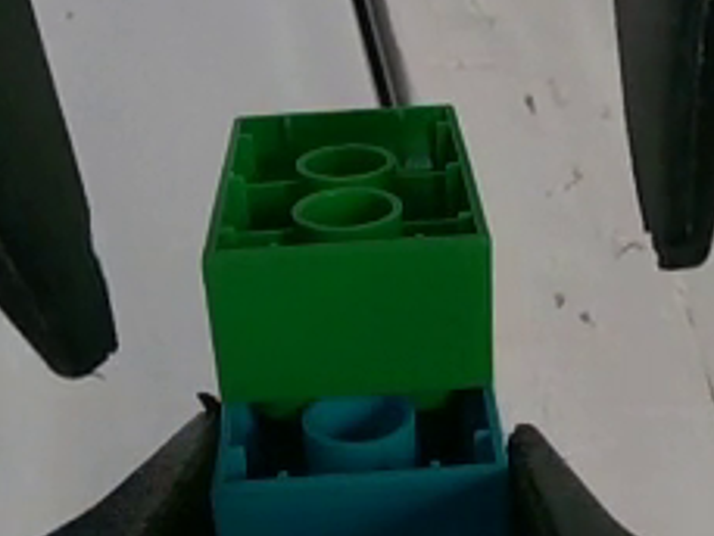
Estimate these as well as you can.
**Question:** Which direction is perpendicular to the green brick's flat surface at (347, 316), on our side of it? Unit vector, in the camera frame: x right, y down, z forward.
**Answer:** (0.03, 0.40, -0.92)

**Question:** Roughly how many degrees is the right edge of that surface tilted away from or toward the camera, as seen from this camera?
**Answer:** 1° away

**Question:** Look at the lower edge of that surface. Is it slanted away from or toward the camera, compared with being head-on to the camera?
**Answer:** away

